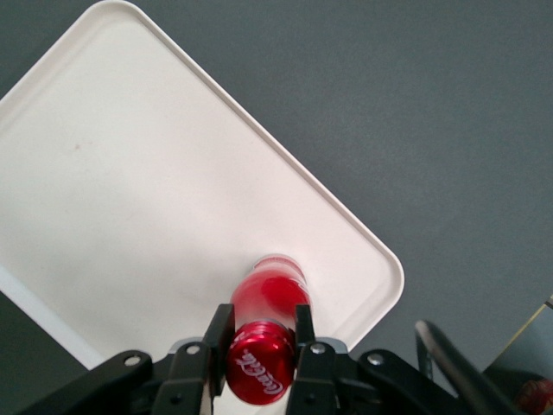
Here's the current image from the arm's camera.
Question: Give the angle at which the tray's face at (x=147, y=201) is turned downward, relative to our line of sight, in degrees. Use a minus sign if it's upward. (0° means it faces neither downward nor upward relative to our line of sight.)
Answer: 0

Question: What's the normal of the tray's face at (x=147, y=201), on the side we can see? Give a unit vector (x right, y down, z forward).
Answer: [0.04, 0.02, -1.00]

